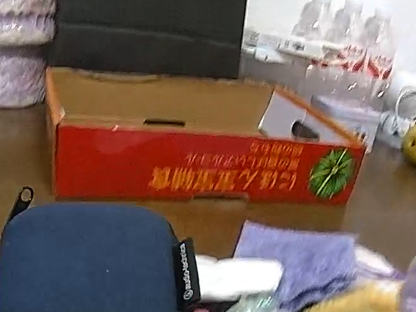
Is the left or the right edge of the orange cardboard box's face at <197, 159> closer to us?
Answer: Left
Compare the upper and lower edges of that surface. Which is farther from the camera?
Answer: Lower
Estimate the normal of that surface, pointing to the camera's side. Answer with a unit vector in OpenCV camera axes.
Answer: [0.32, 0.45, -0.84]
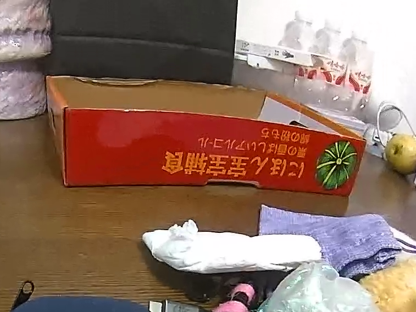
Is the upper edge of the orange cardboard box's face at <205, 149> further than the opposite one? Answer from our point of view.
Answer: Nope
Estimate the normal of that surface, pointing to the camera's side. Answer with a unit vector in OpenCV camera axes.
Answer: [0.37, 0.38, -0.85]
